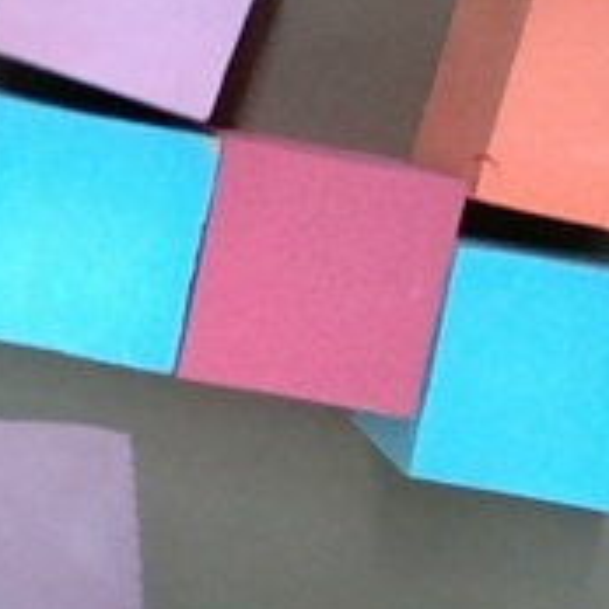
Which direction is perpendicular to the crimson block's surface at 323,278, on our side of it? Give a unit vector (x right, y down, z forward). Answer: x=0.23, y=0.20, z=-0.95
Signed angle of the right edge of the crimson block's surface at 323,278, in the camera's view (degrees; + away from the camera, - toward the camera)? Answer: 14
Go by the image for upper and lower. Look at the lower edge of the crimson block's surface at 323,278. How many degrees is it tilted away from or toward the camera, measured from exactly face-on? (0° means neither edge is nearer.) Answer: 11° away
